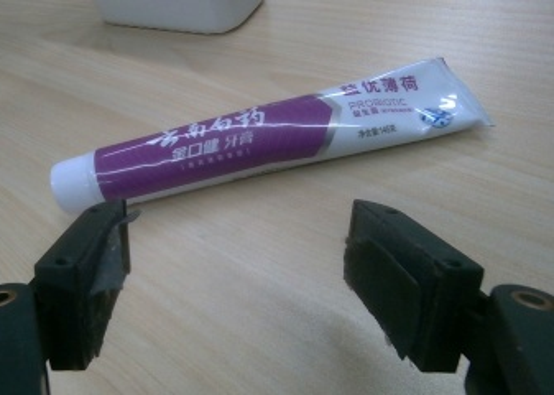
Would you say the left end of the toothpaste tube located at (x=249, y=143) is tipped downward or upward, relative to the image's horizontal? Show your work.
Ends: left (x=52, y=189); right (x=485, y=87)
Result: down
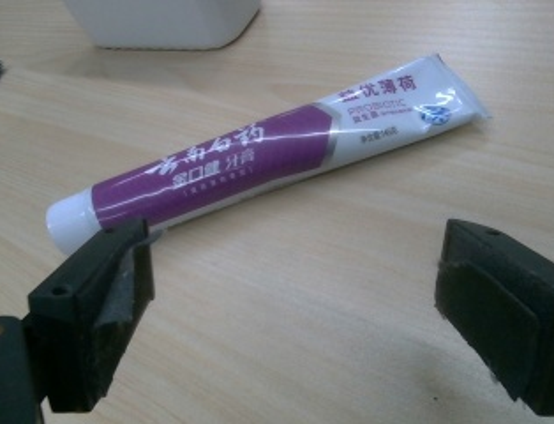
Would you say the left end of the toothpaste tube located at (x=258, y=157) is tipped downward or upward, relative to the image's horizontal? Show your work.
Ends: left (x=48, y=230); right (x=478, y=81)
Result: down
